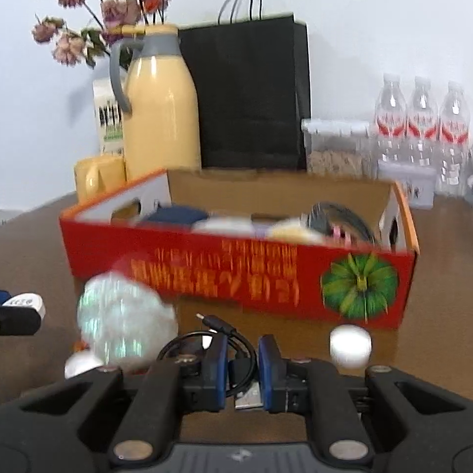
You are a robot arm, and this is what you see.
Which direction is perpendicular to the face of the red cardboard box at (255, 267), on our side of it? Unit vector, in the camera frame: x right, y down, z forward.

(-0.33, 0.39, -0.86)

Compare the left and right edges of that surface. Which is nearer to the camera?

right

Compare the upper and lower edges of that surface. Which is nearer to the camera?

upper

